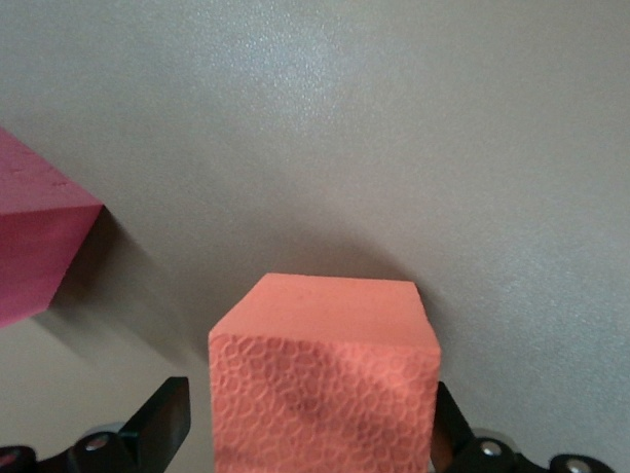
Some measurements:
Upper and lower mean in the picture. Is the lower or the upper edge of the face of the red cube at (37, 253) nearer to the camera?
Upper
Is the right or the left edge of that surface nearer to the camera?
Left
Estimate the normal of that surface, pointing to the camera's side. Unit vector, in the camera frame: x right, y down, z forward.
[0.82, 0.58, -0.05]
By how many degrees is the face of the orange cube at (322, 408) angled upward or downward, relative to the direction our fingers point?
5 degrees down
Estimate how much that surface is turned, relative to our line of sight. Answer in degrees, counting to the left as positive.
7
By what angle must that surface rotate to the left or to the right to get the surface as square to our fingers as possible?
Turn it 5 degrees right
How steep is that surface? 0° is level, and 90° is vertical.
2 degrees
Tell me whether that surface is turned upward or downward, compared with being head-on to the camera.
Down
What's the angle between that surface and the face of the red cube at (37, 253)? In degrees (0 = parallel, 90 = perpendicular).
88 degrees
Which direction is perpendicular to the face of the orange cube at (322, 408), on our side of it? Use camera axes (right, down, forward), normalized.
[-0.12, 0.14, -0.98]
